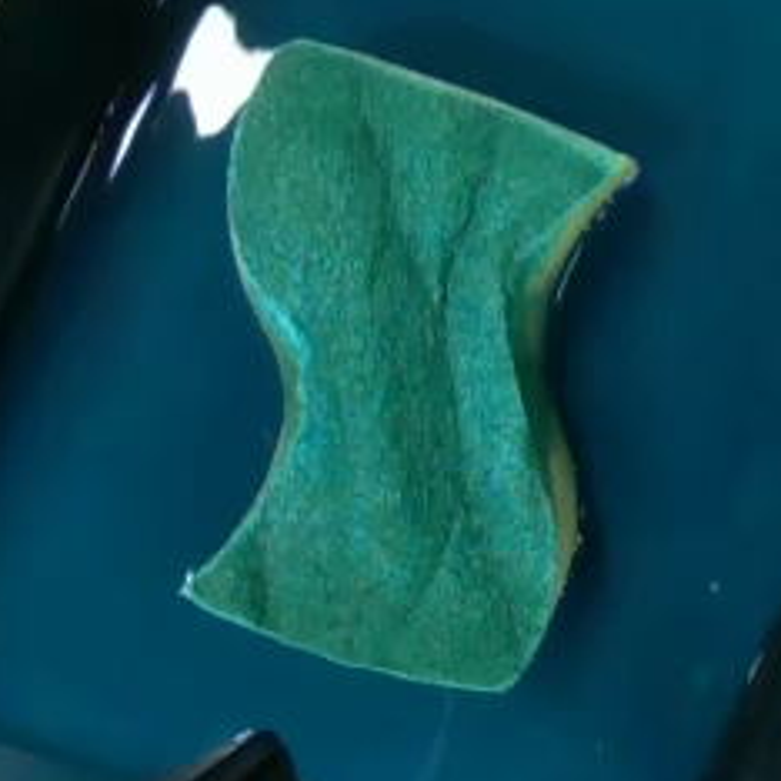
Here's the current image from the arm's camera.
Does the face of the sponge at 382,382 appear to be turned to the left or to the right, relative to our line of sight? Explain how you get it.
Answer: Normal (right, down, forward): (-0.17, 0.13, -0.98)
Result: Left.
